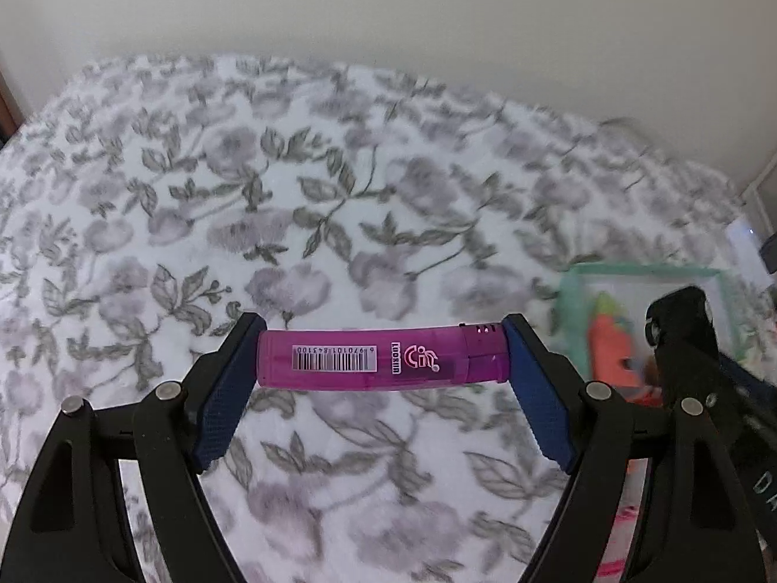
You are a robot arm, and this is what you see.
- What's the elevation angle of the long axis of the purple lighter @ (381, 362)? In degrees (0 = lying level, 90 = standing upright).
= 0 degrees
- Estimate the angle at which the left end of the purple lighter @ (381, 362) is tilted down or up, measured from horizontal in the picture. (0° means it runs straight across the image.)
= 3 degrees down
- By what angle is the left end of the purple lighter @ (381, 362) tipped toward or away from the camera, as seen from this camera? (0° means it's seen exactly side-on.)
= 4 degrees toward the camera
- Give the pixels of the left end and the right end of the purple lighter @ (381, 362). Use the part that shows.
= (251, 361) and (512, 350)
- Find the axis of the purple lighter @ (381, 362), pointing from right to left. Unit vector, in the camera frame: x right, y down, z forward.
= x=-1.00, y=0.04, z=-0.08
